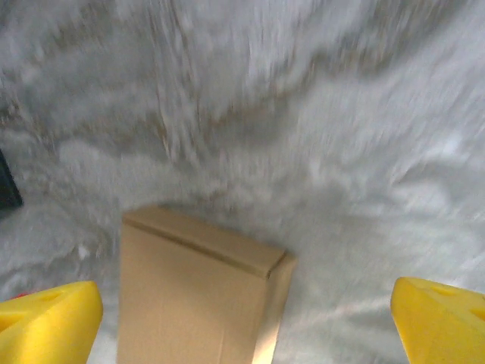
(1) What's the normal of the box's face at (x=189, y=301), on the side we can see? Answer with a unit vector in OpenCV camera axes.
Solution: [-0.44, 0.17, -0.88]
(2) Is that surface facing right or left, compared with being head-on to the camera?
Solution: Left.
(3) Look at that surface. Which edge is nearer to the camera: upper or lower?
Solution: The upper edge.
